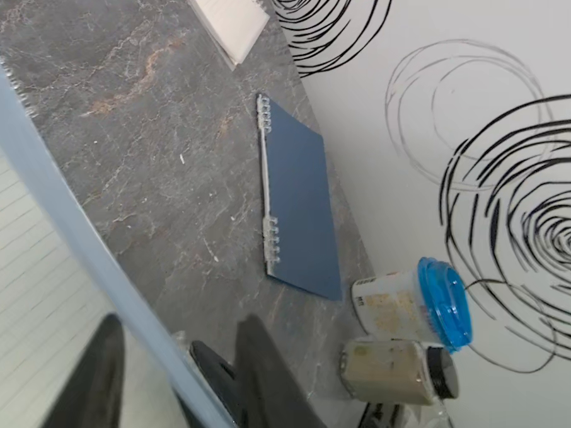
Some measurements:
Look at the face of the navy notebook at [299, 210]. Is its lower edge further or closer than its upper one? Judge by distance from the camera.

Closer

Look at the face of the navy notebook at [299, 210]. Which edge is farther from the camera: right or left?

Right

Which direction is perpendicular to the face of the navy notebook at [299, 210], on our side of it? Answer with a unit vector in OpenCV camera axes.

(0.85, -0.19, -0.50)

